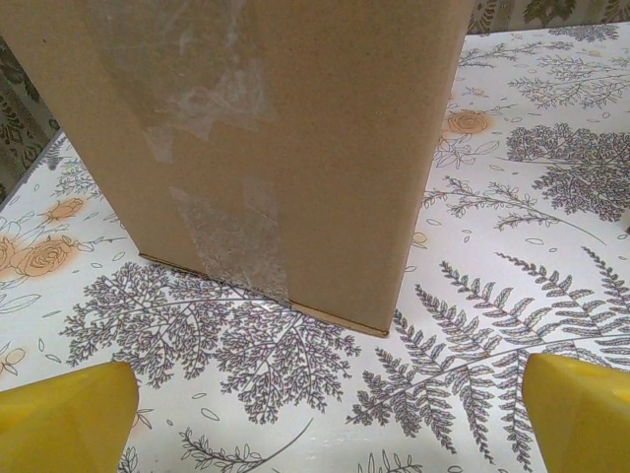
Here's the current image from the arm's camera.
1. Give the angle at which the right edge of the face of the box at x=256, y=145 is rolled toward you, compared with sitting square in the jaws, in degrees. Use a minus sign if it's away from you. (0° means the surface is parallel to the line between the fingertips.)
21
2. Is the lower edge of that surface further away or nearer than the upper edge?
Further away.
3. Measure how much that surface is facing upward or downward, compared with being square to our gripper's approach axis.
26 degrees downward.
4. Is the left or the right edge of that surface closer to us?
The right edge.
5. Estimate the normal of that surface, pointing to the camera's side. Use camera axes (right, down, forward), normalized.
(-0.36, 0.74, -0.57)
